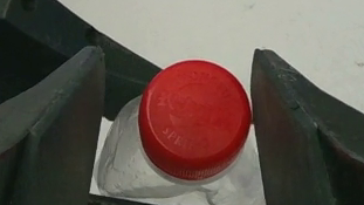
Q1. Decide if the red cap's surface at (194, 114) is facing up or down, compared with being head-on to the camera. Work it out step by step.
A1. Normal (right, down, forward): x=-0.06, y=-0.30, z=-0.95
Result: up

